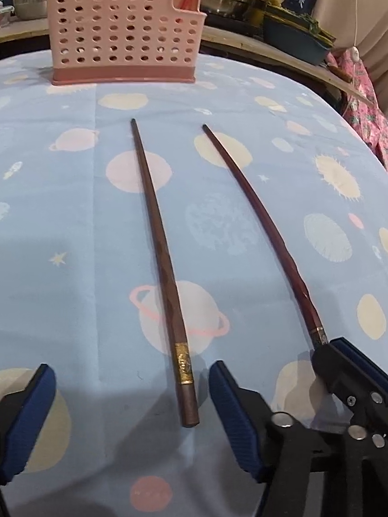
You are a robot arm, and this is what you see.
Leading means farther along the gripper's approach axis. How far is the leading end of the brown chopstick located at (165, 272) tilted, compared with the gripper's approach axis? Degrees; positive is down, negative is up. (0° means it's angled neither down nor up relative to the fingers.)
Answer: -49
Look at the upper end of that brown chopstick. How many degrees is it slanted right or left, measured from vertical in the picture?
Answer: Left by 11 degrees.
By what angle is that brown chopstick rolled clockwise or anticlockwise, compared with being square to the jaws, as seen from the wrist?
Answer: Anticlockwise by 8 degrees.
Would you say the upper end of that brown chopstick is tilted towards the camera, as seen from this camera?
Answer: No.
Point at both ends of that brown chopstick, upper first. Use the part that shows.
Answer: (132, 118) and (190, 427)
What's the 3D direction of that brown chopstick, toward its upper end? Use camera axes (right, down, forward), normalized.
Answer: x=-0.21, y=-0.84, z=0.50
